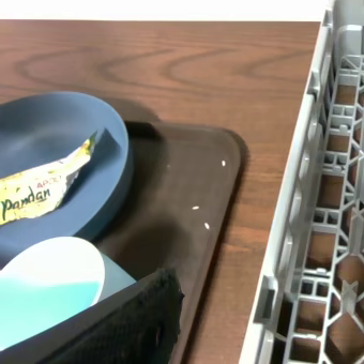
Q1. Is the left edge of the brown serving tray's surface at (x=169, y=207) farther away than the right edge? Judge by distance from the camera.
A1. yep

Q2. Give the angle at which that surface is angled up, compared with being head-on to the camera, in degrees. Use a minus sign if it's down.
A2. 27

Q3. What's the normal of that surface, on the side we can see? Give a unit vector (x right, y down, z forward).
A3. [-0.37, -0.48, -0.80]

